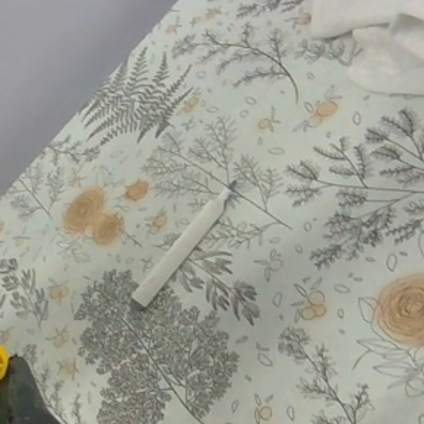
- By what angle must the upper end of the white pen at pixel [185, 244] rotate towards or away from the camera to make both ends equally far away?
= Turn it towards the camera by 7°.
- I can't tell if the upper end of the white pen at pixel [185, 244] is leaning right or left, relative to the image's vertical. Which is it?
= Right.
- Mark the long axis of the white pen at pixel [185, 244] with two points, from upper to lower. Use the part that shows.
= [236, 183] and [136, 302]
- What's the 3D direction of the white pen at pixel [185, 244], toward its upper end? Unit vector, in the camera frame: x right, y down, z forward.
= x=0.61, y=-0.77, z=0.18
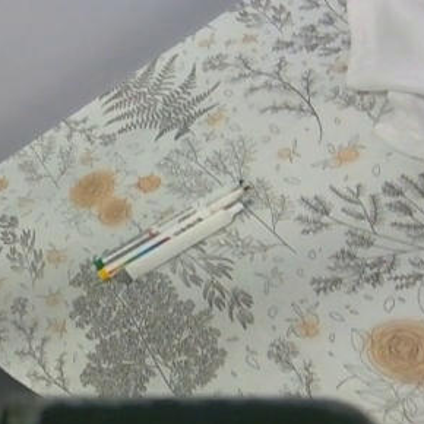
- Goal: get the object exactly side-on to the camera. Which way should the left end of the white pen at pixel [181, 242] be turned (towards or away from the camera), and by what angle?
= Turn it away from the camera by 2°.
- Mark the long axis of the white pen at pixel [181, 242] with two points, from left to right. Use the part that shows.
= [123, 277] and [242, 206]
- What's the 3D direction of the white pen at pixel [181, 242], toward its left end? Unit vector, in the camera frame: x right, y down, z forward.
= x=-0.83, y=0.56, z=-0.09
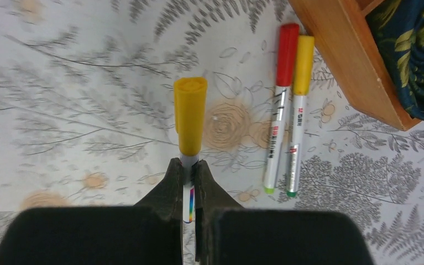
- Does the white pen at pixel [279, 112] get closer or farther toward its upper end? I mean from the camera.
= Closer.
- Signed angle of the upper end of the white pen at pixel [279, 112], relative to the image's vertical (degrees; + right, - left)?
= 8
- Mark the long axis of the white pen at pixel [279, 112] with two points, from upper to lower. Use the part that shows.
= [291, 23] and [268, 193]
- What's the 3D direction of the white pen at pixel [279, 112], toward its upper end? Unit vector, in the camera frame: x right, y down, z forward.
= x=0.01, y=-0.90, z=-0.43
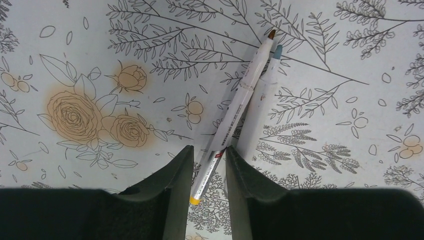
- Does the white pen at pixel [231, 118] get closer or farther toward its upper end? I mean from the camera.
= Closer.
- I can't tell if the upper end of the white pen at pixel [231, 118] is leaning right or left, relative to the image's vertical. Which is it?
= Right.
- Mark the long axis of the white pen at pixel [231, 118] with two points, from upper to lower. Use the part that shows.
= [273, 29] and [191, 203]
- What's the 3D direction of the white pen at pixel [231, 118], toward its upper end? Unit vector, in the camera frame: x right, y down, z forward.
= x=0.36, y=-0.83, z=-0.42
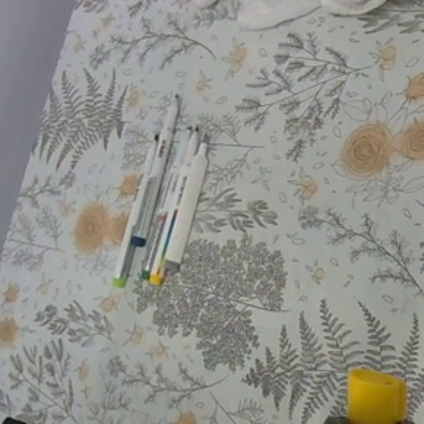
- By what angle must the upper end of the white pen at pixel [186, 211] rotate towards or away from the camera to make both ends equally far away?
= Turn it towards the camera by 8°.
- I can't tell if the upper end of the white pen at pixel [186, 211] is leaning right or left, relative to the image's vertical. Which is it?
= Right.
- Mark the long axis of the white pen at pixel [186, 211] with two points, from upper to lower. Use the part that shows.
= [205, 144] and [168, 277]
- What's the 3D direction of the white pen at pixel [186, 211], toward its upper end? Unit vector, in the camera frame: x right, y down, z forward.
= x=0.28, y=-0.95, z=0.15
